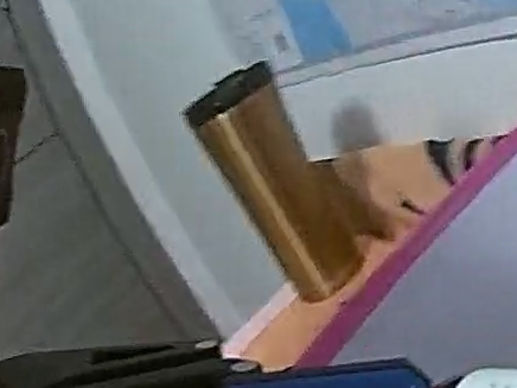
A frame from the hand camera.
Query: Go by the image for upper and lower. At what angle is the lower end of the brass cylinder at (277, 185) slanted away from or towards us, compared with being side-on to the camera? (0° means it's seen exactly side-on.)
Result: Away by 18°.
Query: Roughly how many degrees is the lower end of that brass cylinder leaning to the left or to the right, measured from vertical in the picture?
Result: Right by 30°.
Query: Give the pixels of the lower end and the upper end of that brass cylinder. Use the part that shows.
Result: (340, 288) and (221, 80)
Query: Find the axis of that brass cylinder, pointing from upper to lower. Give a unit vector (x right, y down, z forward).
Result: x=0.52, y=0.81, z=0.29
